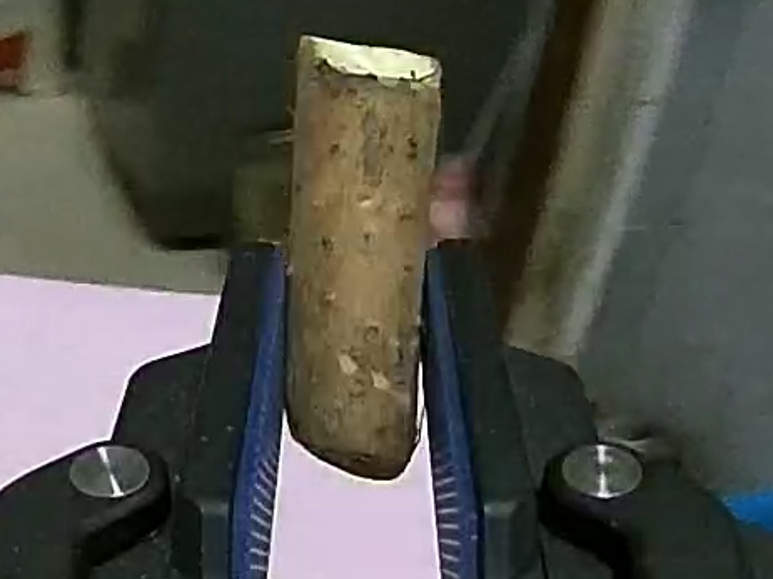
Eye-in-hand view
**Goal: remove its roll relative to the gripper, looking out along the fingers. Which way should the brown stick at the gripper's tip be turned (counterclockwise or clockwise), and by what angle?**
turn it counterclockwise by 5 degrees

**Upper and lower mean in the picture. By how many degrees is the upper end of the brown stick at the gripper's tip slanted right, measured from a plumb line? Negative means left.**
-10

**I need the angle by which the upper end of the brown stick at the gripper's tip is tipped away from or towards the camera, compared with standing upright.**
away by 31 degrees

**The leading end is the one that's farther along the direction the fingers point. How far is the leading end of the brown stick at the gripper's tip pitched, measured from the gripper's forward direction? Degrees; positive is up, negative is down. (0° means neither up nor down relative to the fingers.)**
58

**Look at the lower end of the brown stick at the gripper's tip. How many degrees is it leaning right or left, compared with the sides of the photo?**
left by 4 degrees

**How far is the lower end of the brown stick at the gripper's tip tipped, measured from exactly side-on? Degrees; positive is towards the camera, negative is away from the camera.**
3

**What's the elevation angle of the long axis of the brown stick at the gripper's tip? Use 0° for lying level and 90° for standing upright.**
58 degrees

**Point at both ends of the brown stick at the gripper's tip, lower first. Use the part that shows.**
<343, 476> and <373, 39>

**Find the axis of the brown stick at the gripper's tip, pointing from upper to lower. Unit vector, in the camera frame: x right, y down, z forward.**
x=-0.06, y=1.00, z=-0.03

